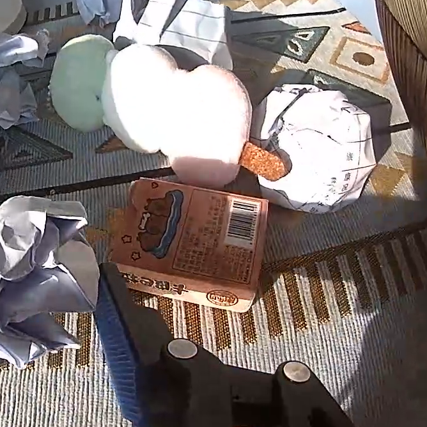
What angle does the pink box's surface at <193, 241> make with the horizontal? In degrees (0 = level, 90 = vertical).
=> 1 degree
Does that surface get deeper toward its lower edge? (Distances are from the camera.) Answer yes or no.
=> no
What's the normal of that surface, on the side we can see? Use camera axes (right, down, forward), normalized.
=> x=0.06, y=-0.55, z=-0.83
